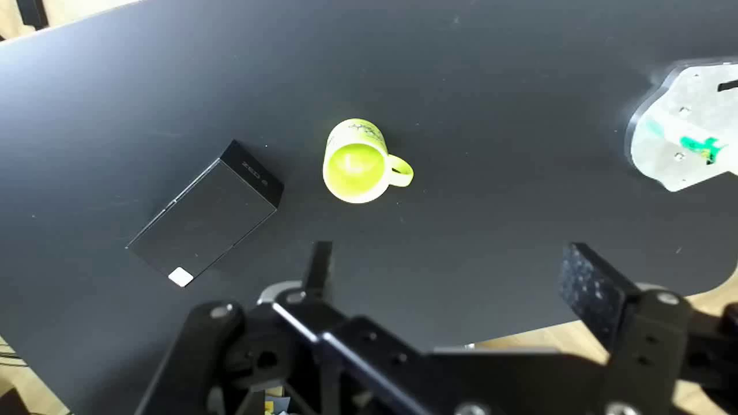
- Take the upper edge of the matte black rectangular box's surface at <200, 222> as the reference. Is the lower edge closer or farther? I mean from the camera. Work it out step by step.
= Normal (right, down, forward): x=0.04, y=0.47, z=-0.88
Result: farther
